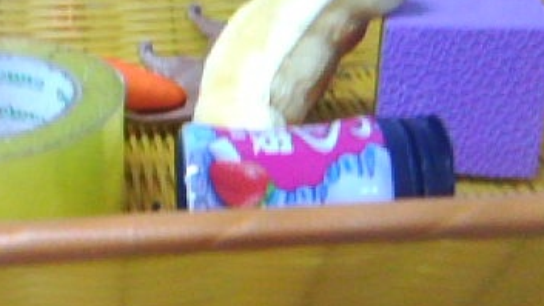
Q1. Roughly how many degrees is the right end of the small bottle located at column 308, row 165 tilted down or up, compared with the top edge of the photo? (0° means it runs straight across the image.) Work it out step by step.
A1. Ends: right column 452, row 153; left column 176, row 176
Result: 5° up.

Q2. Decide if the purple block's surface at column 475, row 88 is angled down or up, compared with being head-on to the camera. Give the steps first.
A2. Normal (right, down, forward): (-0.12, 0.41, -0.90)
Result: Down.

